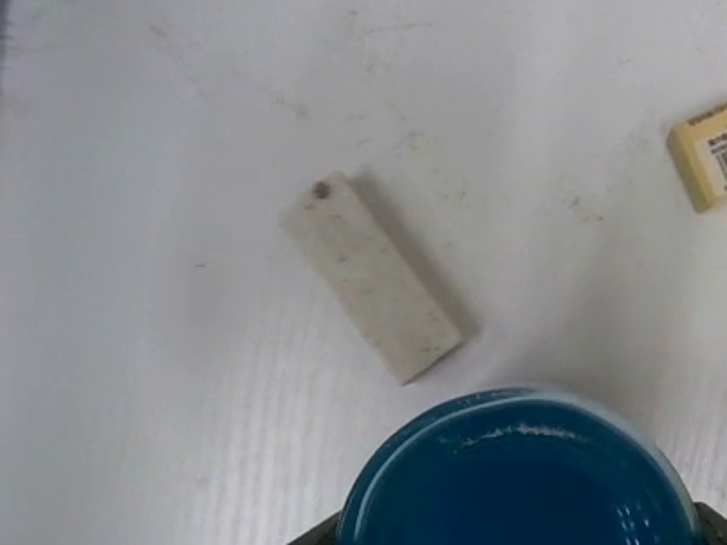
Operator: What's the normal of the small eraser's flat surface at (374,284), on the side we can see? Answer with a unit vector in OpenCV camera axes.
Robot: x=-0.23, y=-0.12, z=-0.97
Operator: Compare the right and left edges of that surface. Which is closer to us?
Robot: right
